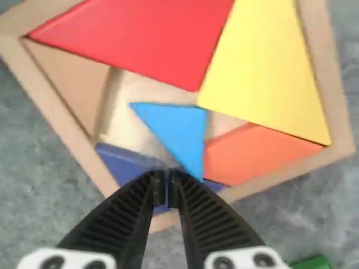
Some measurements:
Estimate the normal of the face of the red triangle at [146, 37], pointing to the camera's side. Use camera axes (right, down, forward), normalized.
[0.02, 0.39, -0.92]
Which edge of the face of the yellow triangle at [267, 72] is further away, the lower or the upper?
Lower
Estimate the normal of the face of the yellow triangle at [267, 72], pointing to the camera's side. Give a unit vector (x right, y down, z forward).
[0.03, 0.40, -0.92]
